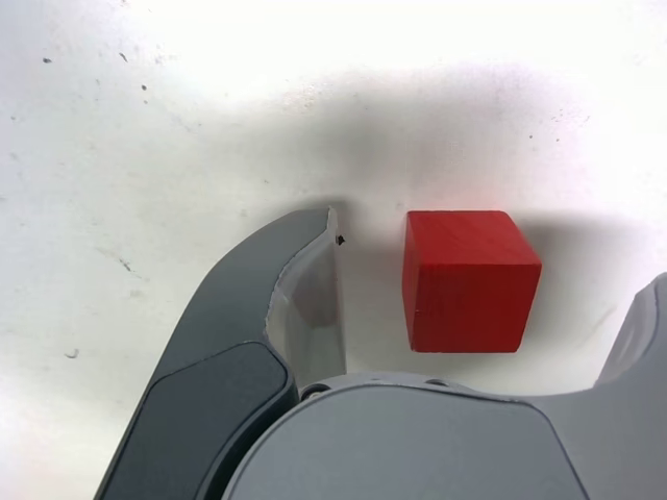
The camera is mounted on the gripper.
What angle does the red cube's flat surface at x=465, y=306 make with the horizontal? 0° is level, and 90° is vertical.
4°
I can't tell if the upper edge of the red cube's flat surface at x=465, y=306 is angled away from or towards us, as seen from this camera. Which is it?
Towards
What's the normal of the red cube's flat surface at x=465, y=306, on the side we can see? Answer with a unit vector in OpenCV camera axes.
x=-0.05, y=0.47, z=-0.88
